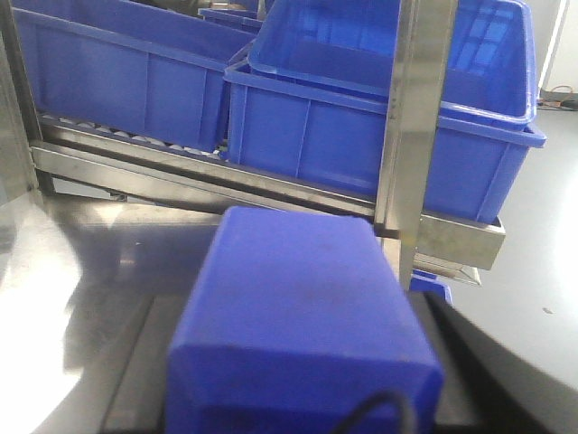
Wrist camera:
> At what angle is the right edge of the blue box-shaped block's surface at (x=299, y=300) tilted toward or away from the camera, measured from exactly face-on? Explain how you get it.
Normal (right, down, forward): [0.04, -0.90, -0.43]
Result: 5° away
